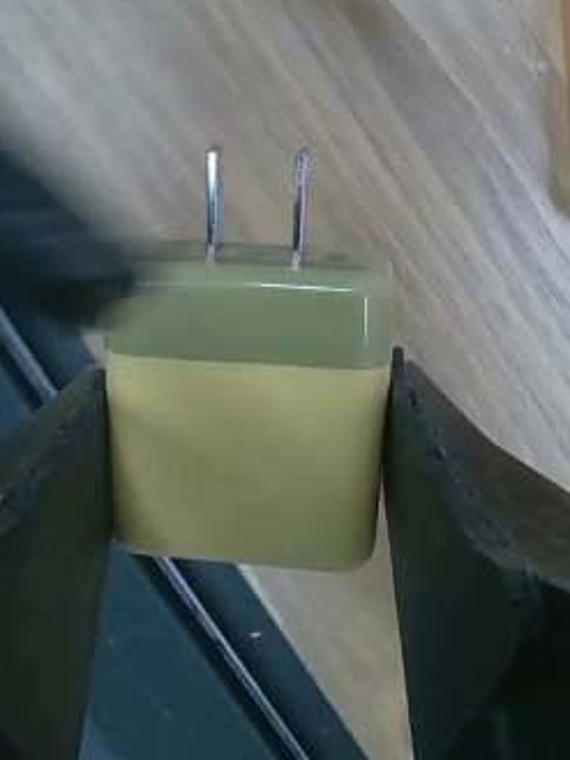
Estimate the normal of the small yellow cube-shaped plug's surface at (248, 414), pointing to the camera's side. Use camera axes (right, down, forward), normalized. (-0.13, 0.25, -0.96)
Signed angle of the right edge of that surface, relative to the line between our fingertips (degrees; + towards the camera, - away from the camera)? 7
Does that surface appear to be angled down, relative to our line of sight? yes
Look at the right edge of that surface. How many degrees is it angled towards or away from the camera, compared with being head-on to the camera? 10 degrees towards
